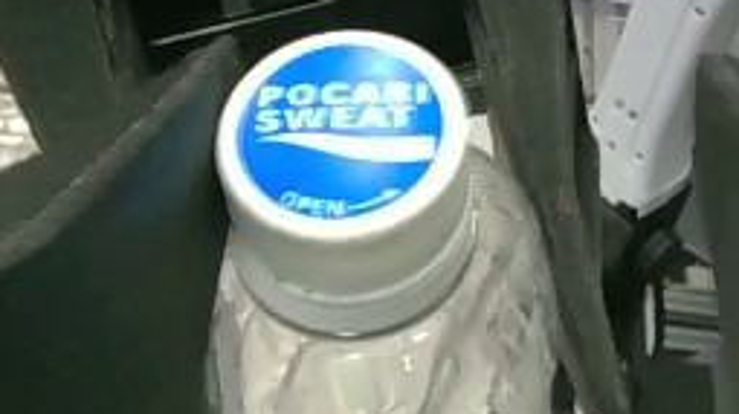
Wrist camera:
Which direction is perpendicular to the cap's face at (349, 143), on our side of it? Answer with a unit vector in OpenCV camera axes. [-0.08, -0.43, -0.90]
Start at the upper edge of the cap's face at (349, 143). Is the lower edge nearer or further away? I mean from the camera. Nearer
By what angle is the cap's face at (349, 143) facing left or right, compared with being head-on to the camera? 6° left
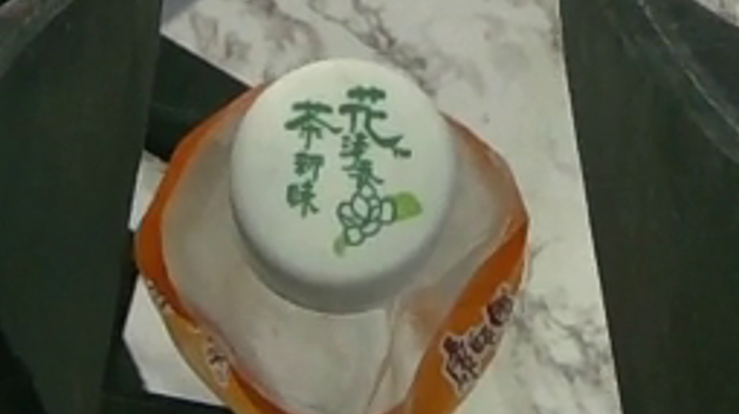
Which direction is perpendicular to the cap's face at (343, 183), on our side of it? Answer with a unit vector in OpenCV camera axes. [-0.06, -0.20, -0.98]
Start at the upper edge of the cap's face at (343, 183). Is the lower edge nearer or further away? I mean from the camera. Nearer
